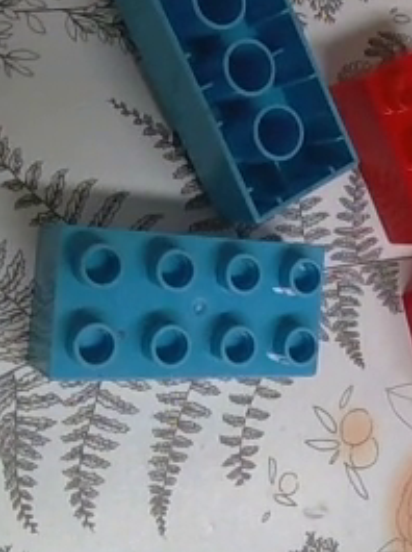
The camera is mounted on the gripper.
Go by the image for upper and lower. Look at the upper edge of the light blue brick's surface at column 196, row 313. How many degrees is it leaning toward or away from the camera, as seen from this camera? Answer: 5 deg toward
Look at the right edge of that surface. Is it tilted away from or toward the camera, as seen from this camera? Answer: away
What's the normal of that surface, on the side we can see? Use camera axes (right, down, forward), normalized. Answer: x=0.40, y=0.04, z=-0.91
